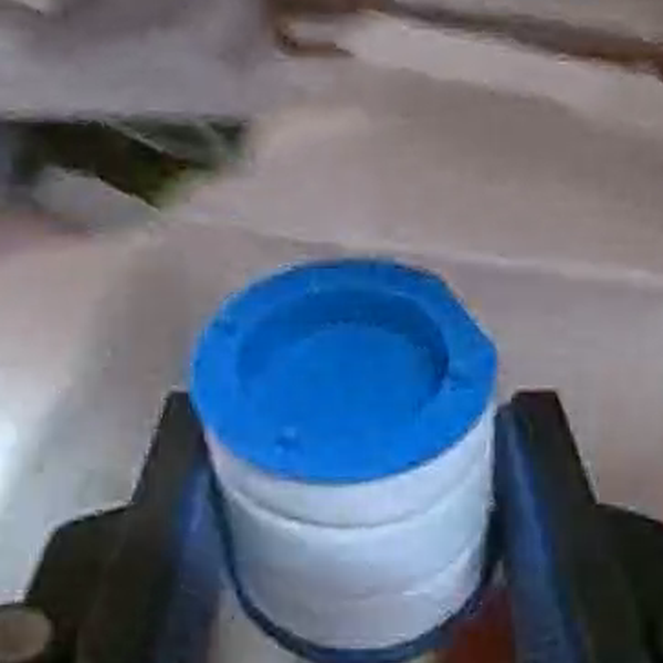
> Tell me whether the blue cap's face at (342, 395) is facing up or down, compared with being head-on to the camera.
up
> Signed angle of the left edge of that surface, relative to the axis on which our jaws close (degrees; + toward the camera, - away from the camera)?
-3
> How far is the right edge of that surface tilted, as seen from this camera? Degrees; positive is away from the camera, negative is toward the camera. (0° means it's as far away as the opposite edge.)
-5
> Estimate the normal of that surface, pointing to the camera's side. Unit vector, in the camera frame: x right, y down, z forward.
x=-0.07, y=-0.71, z=-0.70
